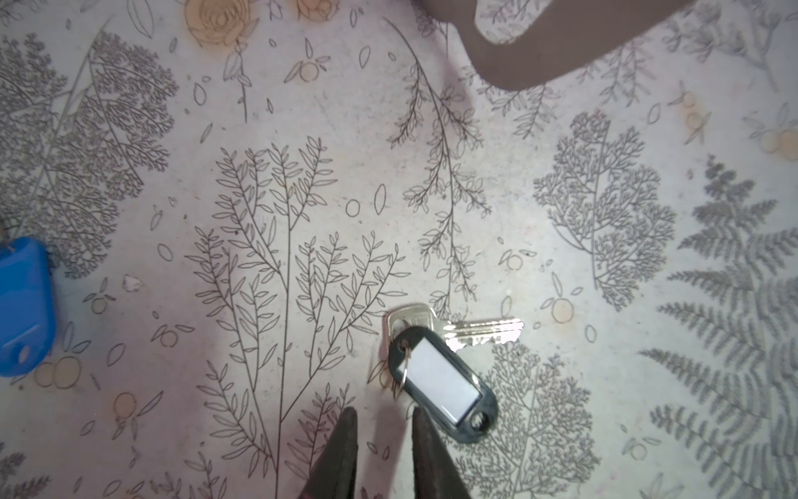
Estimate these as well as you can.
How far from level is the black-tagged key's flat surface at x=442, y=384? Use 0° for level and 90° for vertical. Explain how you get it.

Normal (right, down, forward): [0.11, -0.11, -0.99]
Up: [0.08, -0.11, -0.99]
Result: 2 deg

